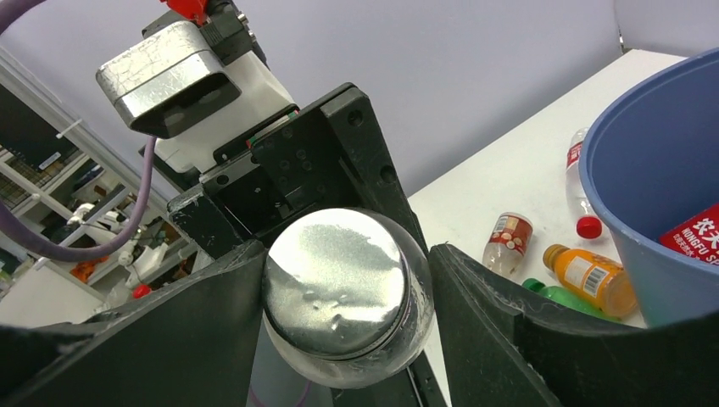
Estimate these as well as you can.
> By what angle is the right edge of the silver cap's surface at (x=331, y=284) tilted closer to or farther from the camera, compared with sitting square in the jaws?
10 deg closer
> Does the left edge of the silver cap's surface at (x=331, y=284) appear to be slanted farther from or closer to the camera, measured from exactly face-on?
farther
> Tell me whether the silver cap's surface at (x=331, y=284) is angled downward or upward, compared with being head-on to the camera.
up
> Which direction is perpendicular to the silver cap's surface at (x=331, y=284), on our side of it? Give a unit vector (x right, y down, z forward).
(-0.16, -0.39, -0.91)
